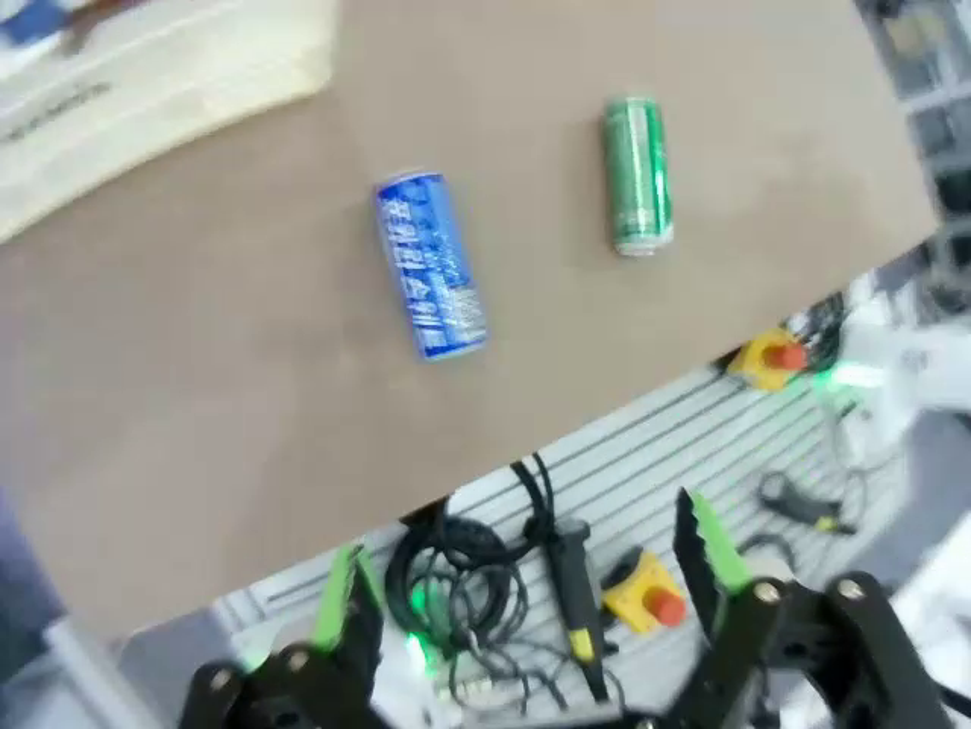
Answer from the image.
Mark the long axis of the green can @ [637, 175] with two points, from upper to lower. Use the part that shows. [629, 97] and [643, 254]
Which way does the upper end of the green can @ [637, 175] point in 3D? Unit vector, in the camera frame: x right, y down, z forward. [-0.04, -1.00, -0.07]
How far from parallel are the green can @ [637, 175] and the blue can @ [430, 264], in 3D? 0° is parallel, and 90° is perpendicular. 15 deg.
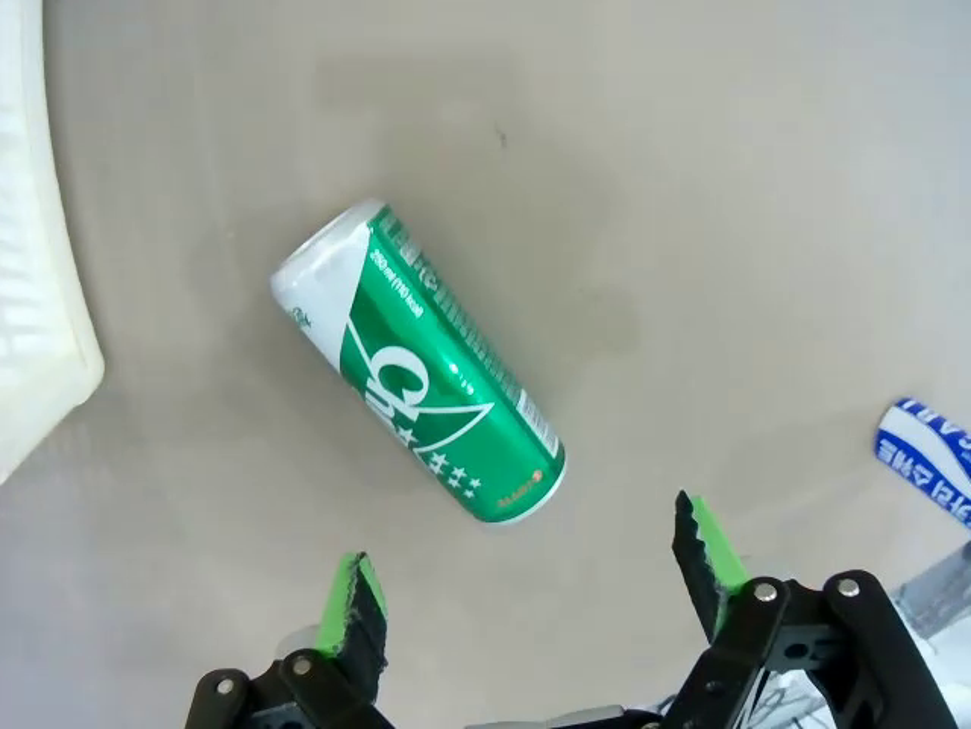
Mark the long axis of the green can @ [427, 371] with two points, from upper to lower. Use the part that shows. [315, 233] and [541, 506]
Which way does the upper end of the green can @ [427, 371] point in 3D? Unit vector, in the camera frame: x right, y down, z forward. [-0.57, -0.73, -0.37]
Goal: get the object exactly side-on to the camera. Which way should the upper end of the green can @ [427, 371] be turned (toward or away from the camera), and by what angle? Turn it 21 deg away from the camera.
